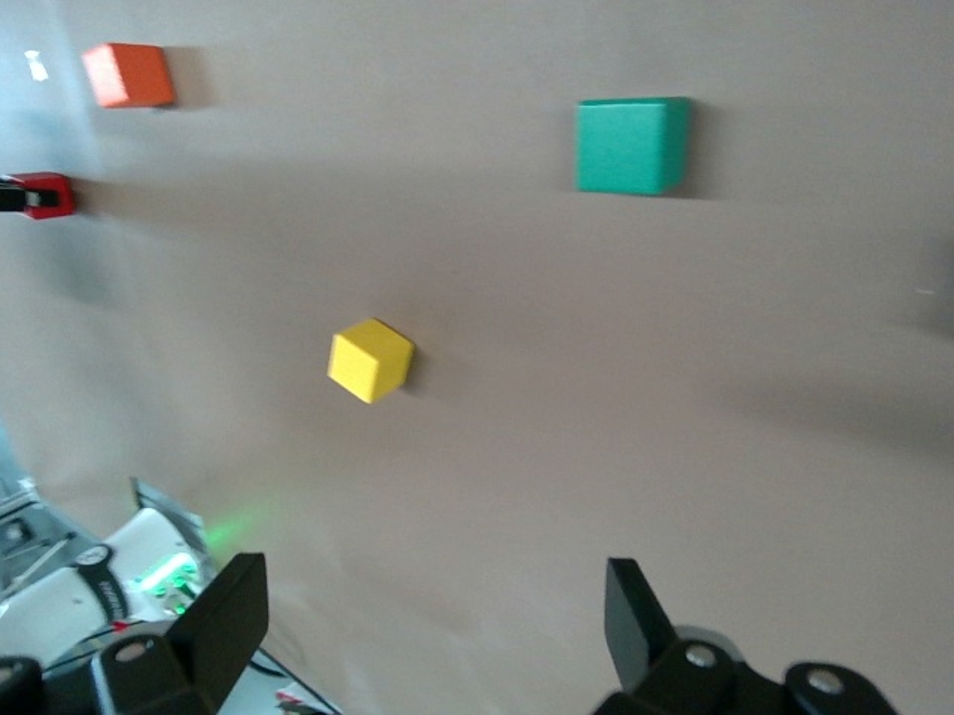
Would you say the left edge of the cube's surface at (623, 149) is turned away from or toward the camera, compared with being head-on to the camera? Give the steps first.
Normal (right, down, forward): (-0.54, 0.36, -0.76)
Result: away
